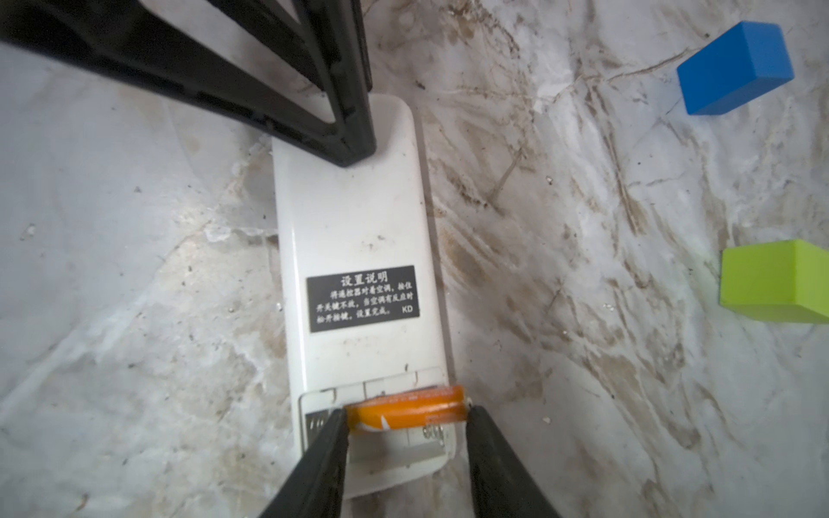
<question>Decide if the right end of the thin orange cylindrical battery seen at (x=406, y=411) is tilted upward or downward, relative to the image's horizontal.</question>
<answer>Up</answer>
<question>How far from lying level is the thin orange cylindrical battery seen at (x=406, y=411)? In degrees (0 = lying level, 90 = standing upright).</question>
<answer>18 degrees</answer>
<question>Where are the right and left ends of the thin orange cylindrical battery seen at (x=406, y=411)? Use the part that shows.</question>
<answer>(x=465, y=401) and (x=346, y=421)</answer>
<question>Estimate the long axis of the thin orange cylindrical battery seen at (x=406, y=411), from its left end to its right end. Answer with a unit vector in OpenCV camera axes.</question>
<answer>x=0.98, y=-0.20, z=-0.06</answer>
